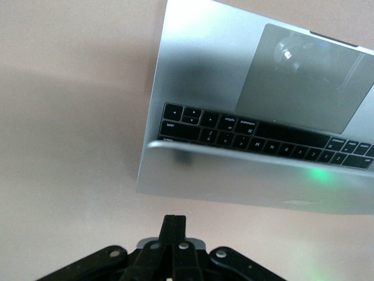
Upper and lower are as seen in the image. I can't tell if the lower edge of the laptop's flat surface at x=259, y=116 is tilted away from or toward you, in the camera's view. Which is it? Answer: away from me
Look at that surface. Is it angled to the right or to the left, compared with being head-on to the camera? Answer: to the right
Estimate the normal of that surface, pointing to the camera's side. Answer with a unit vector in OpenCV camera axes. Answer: [0.09, 0.50, -0.86]
